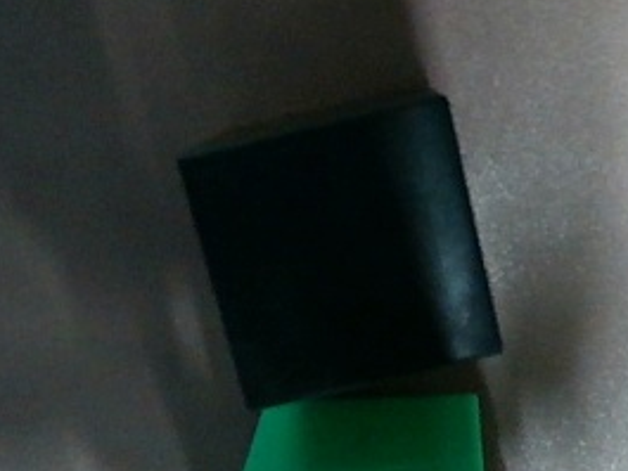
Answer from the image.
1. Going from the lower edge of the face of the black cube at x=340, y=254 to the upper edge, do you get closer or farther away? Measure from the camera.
closer
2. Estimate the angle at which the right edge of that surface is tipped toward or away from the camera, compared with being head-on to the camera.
toward the camera by 5 deg
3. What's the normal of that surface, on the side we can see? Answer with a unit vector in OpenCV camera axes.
[-0.12, 0.21, -0.97]
